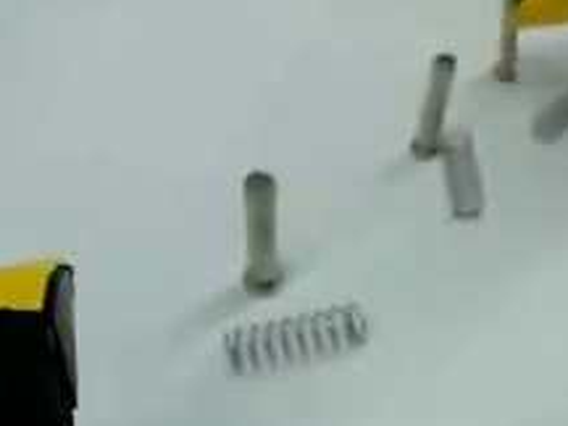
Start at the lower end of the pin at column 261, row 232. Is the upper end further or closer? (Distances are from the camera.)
Closer
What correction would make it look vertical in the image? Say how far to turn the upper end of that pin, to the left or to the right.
Turn it 3° to the right
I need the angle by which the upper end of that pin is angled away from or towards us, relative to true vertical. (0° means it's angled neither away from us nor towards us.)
0°
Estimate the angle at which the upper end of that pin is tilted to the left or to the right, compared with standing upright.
1° to the right
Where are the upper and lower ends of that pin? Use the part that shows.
column 258, row 172 and column 265, row 293
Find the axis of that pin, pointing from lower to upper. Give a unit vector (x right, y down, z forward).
x=0.00, y=-0.67, z=-0.74
